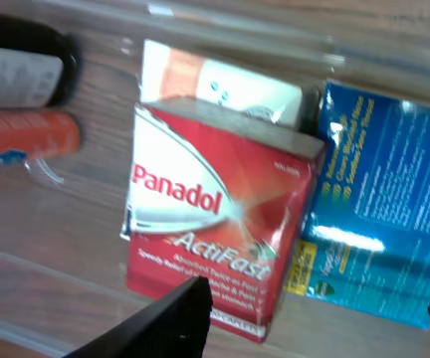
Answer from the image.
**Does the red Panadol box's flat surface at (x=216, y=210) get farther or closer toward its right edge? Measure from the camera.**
closer

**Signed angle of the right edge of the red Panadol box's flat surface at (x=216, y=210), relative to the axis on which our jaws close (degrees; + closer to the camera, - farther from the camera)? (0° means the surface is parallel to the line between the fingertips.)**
11

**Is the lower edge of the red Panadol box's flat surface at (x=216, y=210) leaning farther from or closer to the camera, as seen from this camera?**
farther from the camera

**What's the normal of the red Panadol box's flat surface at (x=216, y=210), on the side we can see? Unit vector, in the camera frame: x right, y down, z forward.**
(-0.46, 0.26, -0.85)

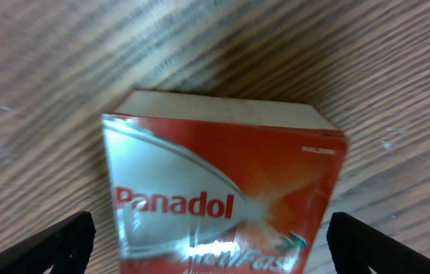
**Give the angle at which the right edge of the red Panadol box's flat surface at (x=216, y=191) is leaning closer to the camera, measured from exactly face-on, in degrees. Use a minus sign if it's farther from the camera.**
0

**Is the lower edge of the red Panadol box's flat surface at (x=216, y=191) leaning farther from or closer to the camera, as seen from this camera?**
farther from the camera

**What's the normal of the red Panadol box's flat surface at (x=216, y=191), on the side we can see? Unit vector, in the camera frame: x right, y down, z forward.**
(0.00, 0.33, -0.94)

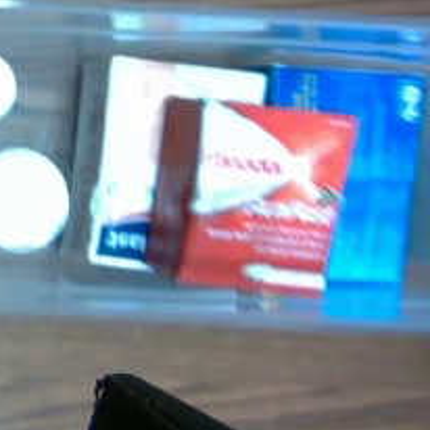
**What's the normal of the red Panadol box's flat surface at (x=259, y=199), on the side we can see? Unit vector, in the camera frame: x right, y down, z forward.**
(0.55, 0.12, -0.82)

